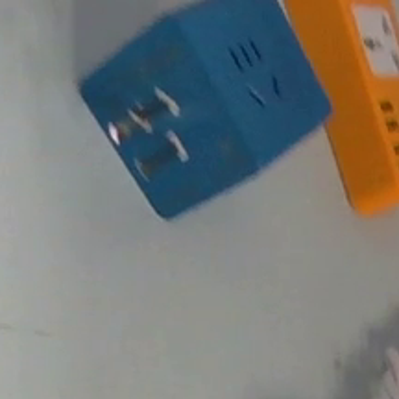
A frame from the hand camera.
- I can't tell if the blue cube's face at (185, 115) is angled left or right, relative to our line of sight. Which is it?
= left
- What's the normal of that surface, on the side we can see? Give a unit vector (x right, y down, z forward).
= [-0.52, 0.41, -0.75]
